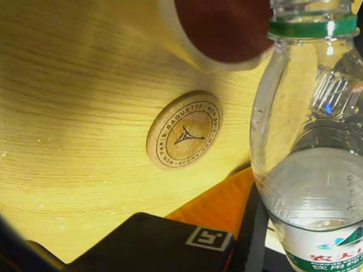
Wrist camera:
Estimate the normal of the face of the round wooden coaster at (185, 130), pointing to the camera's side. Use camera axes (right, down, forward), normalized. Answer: (0.65, 0.50, -0.57)
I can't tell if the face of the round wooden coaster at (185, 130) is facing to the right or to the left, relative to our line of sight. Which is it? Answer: right
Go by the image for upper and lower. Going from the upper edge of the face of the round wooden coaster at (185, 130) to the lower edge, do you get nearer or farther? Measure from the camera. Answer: farther
